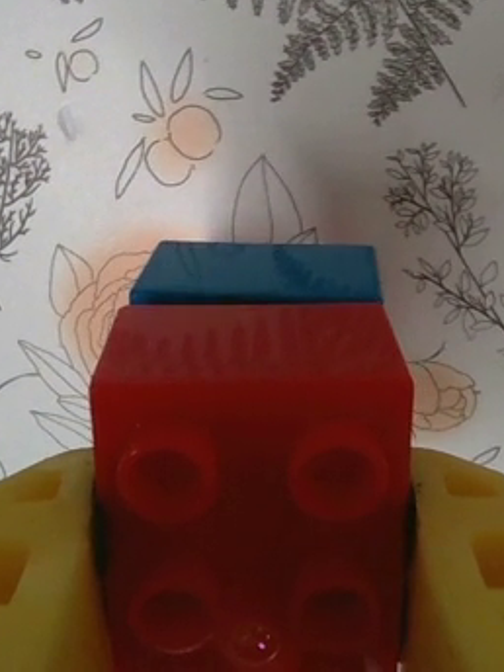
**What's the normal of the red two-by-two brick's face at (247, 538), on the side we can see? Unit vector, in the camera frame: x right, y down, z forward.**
(0.01, 0.32, -0.95)

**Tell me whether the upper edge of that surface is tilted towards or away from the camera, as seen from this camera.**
towards the camera

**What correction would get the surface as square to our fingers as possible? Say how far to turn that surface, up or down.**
turn it down by 16 degrees

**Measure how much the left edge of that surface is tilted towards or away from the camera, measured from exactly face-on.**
0 degrees

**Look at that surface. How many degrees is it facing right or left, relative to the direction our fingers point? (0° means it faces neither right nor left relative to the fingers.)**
left by 1 degree

